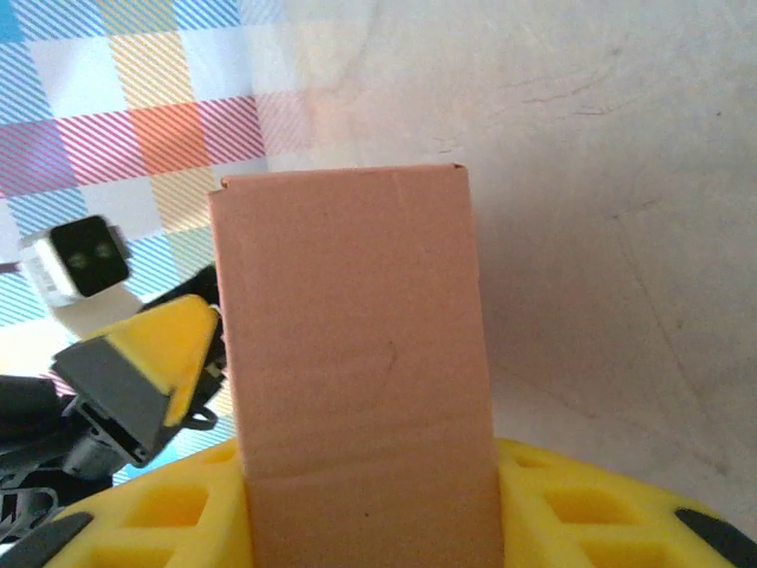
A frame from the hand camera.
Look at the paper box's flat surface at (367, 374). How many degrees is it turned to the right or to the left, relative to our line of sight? 8° to the right
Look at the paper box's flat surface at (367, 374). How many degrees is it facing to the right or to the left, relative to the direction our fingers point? 10° to the right
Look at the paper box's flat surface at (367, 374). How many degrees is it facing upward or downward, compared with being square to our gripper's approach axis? 24° upward
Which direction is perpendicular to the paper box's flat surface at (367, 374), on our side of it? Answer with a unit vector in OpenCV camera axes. (0.15, 0.03, -0.99)
